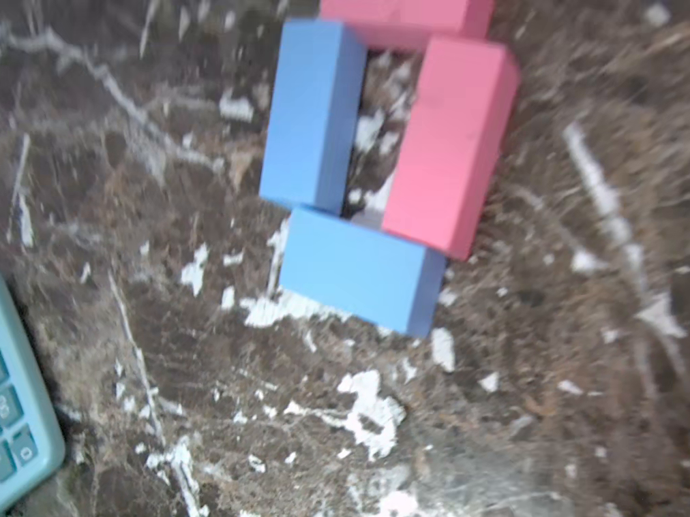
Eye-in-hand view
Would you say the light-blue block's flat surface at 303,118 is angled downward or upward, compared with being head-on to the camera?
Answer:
Up.
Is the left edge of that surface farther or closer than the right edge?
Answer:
Farther.
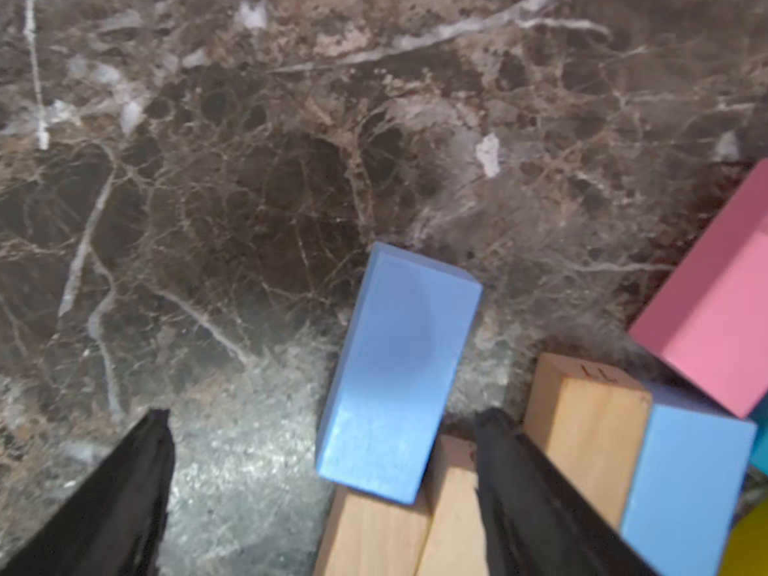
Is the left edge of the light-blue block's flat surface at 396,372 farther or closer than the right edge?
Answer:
Closer.
